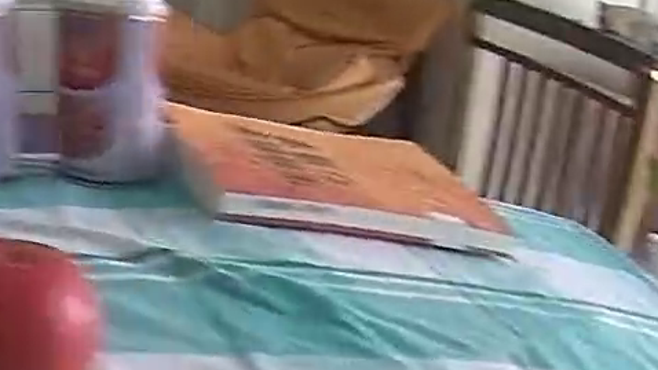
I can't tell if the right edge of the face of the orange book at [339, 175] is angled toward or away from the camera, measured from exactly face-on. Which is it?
Away from the camera
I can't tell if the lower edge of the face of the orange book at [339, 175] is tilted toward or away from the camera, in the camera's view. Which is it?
Toward the camera
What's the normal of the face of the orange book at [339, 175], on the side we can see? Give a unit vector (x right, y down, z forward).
x=0.24, y=-0.91, z=-0.34
